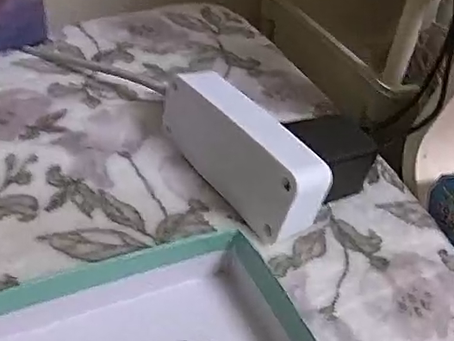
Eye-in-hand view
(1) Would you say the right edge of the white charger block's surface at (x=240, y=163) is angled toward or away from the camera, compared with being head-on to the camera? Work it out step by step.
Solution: Normal (right, down, forward): (-0.76, 0.20, -0.63)
Result: toward
